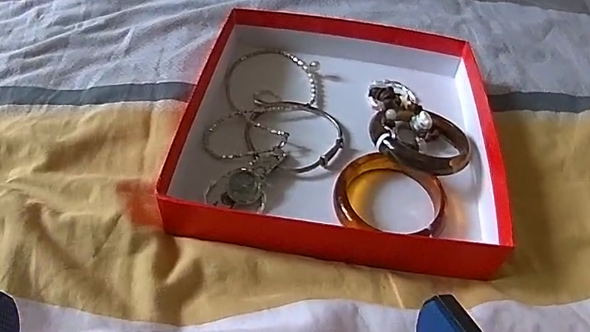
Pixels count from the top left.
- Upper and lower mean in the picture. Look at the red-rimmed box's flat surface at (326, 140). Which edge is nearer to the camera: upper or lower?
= lower
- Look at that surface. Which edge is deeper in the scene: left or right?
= right
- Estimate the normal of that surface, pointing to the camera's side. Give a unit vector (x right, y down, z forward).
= (0.08, -0.66, -0.75)
